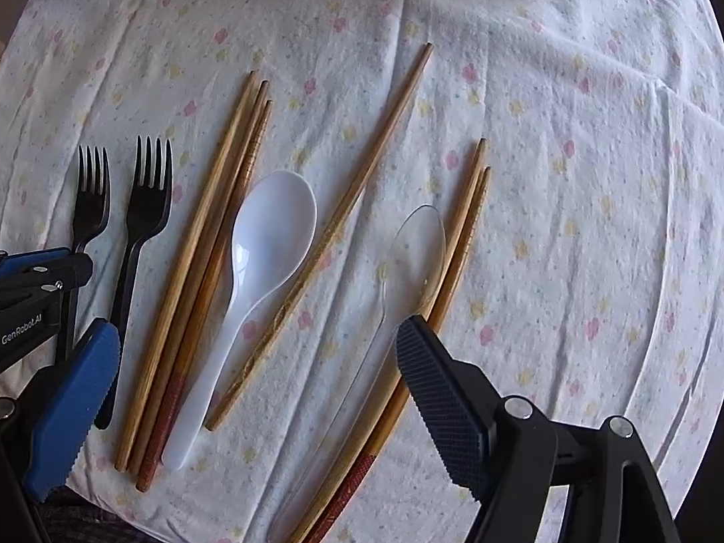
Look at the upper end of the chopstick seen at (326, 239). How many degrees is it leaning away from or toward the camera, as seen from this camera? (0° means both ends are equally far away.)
3° away from the camera
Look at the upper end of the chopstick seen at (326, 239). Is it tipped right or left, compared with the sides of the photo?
right
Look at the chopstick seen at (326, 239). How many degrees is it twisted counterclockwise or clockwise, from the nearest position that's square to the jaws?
31° clockwise
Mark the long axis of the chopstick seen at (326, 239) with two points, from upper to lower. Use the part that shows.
(430, 43) and (209, 429)
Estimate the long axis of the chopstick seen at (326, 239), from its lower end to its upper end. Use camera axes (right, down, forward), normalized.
[0.50, -0.87, 0.02]
